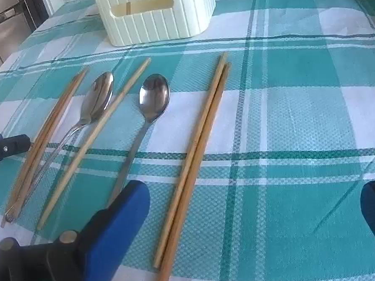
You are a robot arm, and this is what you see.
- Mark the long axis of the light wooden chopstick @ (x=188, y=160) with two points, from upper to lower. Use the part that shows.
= (x=226, y=52) and (x=156, y=268)
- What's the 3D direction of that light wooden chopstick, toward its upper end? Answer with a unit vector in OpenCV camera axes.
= (0.29, -0.80, 0.53)
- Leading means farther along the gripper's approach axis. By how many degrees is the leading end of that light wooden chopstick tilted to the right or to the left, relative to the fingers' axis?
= To the right by 9 degrees.
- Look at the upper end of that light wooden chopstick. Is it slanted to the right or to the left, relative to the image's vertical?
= To the right.
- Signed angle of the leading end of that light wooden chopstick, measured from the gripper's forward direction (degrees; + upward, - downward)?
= 31
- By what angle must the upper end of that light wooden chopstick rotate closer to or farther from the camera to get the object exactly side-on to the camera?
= Turn it closer to the camera by 34 degrees.
